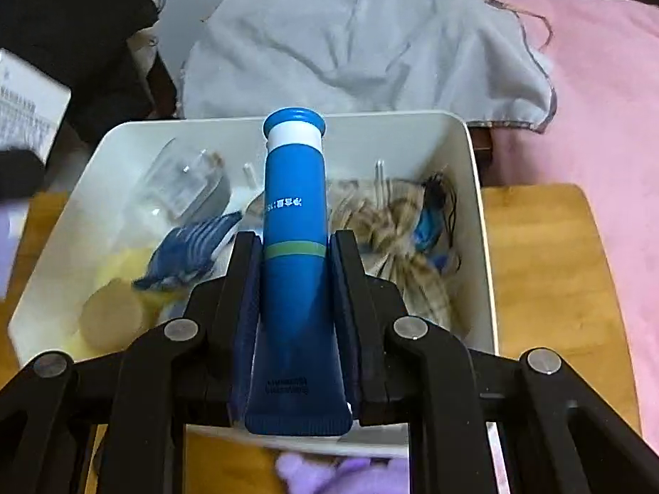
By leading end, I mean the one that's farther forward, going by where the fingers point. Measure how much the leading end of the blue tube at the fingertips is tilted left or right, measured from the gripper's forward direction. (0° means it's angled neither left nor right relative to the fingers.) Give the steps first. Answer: Ends: upper 296,108; lower 295,437
Axis, lower to upper (right, down, forward): (-0.04, -0.87, 0.49)
Fingers: (-0.07, -0.50, 0.86)
Result: 0°.
